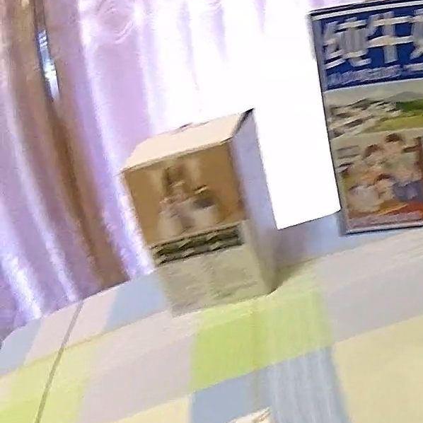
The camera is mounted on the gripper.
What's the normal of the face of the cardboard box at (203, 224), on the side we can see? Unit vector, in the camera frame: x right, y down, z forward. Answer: (-0.23, 0.39, -0.89)
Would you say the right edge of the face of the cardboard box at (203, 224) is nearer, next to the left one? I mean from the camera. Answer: Yes.
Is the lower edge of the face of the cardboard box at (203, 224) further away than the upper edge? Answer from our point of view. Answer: Yes.
